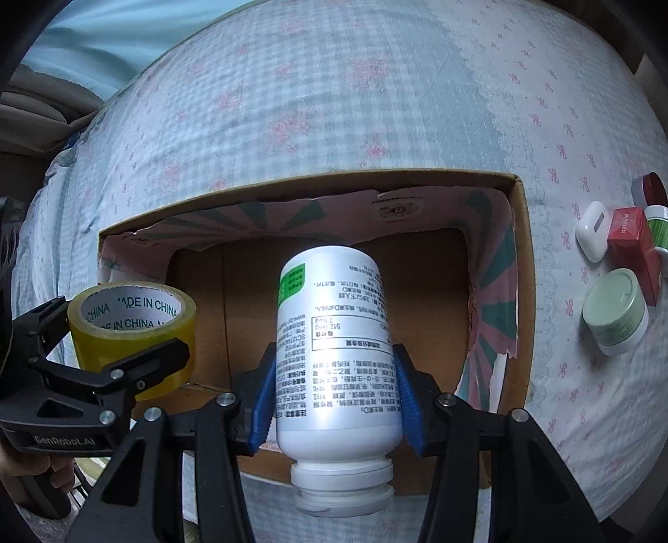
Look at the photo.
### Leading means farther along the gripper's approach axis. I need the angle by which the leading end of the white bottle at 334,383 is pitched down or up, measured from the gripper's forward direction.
Up by 45 degrees.

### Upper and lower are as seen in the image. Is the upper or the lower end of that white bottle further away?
Upper.

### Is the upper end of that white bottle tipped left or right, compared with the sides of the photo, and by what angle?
Left by 3 degrees.

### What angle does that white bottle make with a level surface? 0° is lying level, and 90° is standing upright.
29 degrees.

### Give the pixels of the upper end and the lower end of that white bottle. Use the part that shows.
326,246 and 343,516

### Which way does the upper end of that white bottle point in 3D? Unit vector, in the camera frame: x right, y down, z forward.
[-0.06, -0.83, 0.55]

